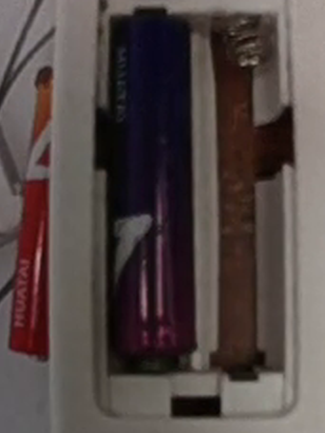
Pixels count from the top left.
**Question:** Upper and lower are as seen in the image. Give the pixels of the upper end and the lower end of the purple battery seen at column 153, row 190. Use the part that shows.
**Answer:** column 151, row 12 and column 156, row 367

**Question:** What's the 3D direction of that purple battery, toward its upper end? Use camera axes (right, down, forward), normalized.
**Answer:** (-0.02, -0.99, 0.14)

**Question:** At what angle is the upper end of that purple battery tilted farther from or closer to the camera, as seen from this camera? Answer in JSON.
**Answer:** {"direction": "farther", "degrees": 11}

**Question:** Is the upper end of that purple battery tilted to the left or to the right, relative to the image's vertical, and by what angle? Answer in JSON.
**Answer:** {"direction": "left", "degrees": 1}

